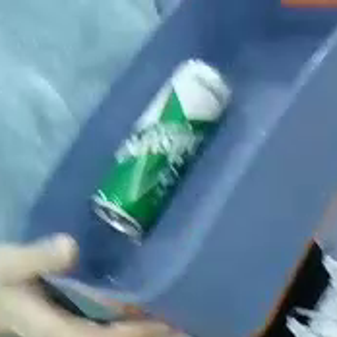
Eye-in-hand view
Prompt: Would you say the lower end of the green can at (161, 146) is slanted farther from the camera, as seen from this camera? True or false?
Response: False

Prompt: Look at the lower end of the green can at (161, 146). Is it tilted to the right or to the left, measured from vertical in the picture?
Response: Left

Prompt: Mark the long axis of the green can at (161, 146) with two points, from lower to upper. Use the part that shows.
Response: (113, 227) and (213, 68)

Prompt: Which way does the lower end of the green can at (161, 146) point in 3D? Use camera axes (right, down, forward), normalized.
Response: [-0.49, 0.83, -0.26]

